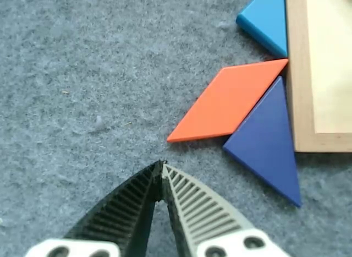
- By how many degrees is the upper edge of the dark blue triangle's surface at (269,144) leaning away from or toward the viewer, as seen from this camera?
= 4 degrees away from the viewer.
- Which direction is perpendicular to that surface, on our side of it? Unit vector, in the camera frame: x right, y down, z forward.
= x=-0.08, y=-0.13, z=-0.99
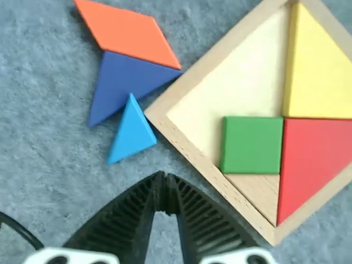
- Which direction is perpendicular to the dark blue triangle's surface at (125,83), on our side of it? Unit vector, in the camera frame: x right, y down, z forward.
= x=0.02, y=0.11, z=-0.99
